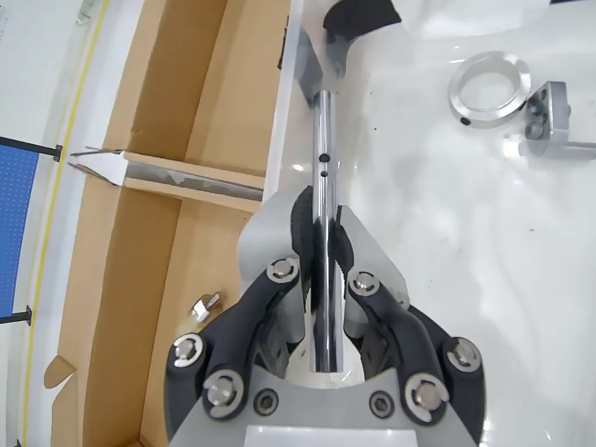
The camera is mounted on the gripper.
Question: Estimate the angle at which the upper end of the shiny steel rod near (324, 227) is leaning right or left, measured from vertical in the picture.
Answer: 0°.

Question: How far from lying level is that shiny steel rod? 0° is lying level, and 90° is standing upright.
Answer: 6°.

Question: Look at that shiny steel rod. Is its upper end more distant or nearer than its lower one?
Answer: More distant.

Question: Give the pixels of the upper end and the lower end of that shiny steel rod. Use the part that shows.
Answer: (324, 90) and (325, 372)

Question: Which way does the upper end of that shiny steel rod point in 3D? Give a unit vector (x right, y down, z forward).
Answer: [0.02, -0.98, 0.20]

